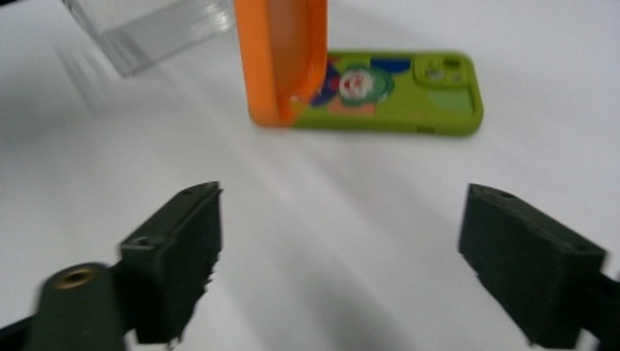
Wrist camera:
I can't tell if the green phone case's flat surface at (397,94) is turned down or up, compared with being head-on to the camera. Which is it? up
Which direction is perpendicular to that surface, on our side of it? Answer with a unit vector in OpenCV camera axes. [-0.11, -0.58, -0.81]
